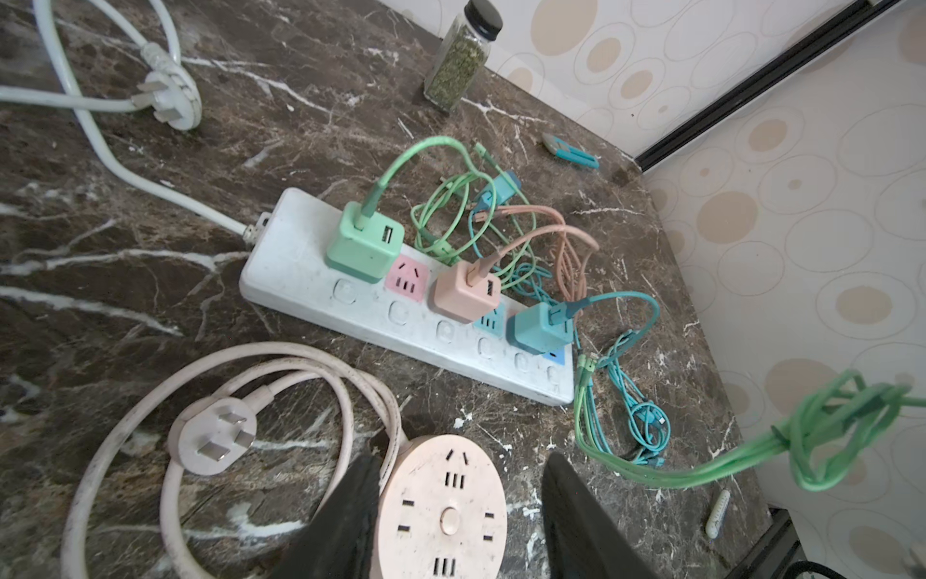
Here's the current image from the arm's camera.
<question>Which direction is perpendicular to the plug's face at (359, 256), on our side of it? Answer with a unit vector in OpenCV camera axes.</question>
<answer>(-0.08, 0.85, -0.52)</answer>
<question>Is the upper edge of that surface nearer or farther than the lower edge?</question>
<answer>nearer</answer>
